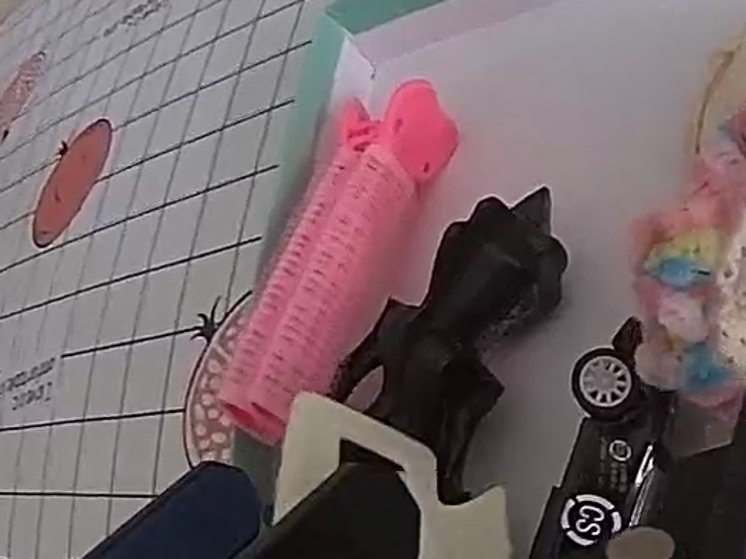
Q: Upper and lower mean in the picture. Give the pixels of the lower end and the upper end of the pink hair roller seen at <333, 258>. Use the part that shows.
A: <253, 437> and <428, 84>
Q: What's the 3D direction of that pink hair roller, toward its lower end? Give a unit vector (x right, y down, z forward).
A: [-0.38, 0.77, -0.52]
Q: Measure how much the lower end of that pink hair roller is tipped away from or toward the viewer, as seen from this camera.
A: toward by 33°
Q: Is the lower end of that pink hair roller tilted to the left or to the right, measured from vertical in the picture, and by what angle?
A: left by 26°
